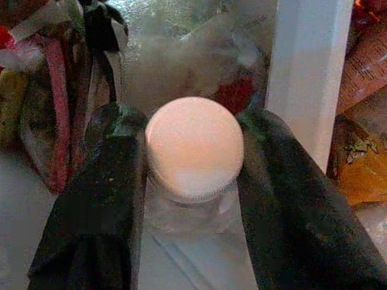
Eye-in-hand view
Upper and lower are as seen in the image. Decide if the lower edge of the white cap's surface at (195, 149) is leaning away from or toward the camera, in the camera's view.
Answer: toward
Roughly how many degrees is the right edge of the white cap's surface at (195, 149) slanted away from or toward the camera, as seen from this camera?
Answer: 3 degrees away
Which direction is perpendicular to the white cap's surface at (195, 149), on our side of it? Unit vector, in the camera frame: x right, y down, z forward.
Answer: [0.04, -0.21, -0.98]
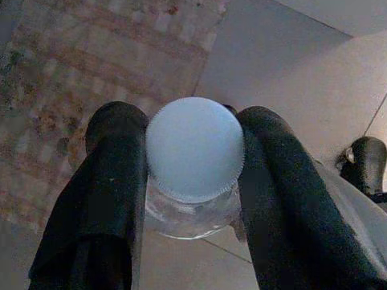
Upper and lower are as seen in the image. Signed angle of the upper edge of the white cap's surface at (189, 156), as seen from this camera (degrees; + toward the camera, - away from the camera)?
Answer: 4
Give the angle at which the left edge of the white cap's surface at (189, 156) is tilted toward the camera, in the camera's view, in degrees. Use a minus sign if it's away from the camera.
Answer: 1
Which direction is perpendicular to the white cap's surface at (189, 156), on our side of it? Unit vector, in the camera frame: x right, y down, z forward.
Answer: [0.03, 0.04, -1.00]
